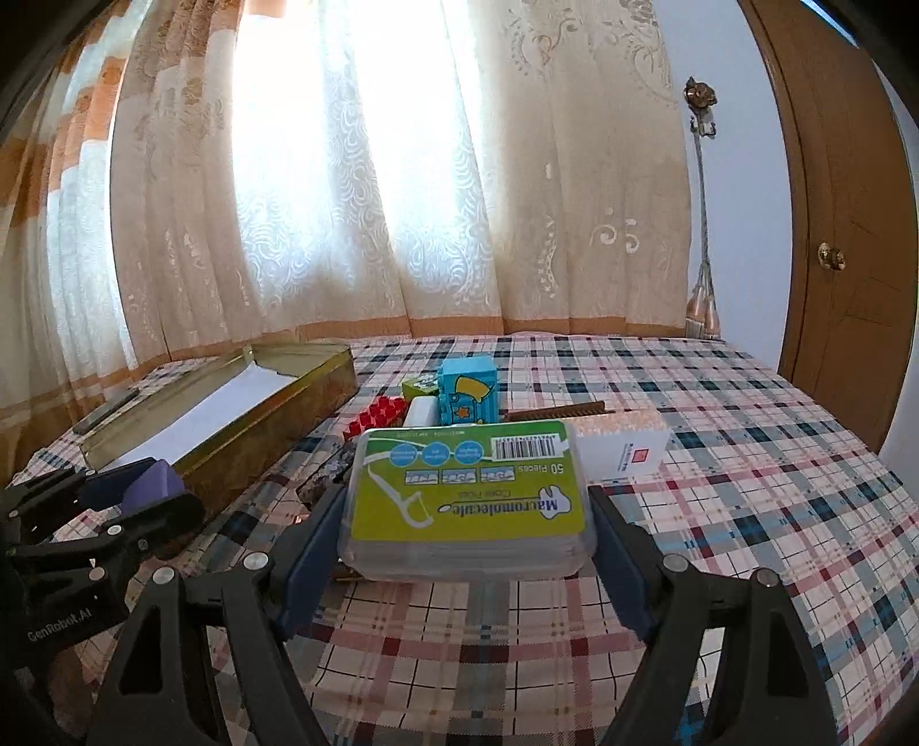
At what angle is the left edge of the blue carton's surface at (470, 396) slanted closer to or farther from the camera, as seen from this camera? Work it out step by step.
Normal (right, down, forward): x=0.05, y=0.34, z=-0.94
Result: 5 deg closer to the camera

